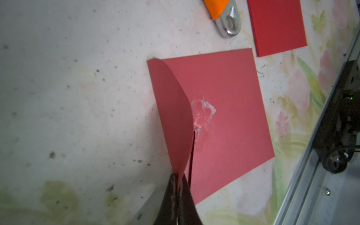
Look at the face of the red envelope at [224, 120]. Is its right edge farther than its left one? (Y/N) Y
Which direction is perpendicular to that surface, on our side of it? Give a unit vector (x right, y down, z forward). x=0.43, y=0.02, z=-0.90
